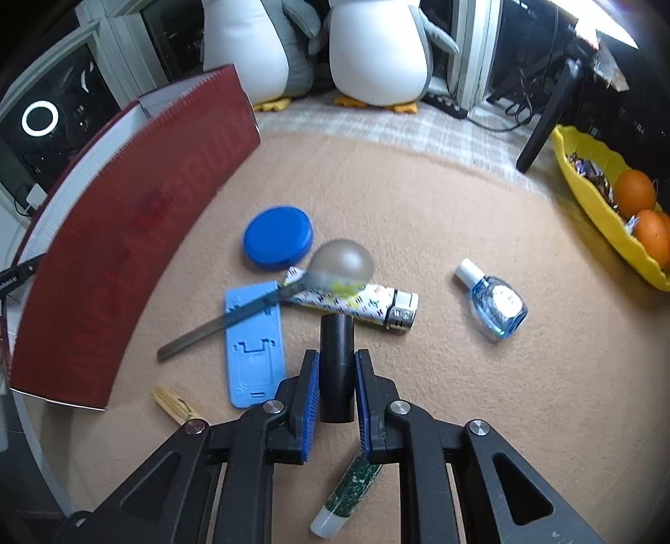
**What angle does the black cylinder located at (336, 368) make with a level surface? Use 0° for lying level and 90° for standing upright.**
8°

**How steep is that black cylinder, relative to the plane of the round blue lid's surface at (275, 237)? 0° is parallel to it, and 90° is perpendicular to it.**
5°

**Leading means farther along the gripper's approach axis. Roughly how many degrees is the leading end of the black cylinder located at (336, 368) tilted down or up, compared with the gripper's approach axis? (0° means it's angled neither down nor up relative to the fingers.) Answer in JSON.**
{"direction": "up", "degrees": 59}

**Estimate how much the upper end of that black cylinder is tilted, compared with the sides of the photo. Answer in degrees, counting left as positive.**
1

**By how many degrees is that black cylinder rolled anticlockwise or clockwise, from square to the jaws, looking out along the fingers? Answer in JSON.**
{"direction": "anticlockwise", "degrees": 1}

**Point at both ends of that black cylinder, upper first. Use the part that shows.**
(335, 314) and (336, 423)

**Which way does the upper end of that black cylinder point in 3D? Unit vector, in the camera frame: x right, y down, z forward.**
x=-0.01, y=-0.94, z=0.34

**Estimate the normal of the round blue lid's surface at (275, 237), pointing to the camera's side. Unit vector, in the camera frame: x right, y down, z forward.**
x=-0.07, y=-0.42, z=-0.90

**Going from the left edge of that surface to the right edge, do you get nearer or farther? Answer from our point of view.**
nearer

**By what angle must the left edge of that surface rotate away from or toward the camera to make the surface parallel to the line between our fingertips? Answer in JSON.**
{"turn": "toward", "degrees": 4}

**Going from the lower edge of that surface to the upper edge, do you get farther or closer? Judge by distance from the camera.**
farther

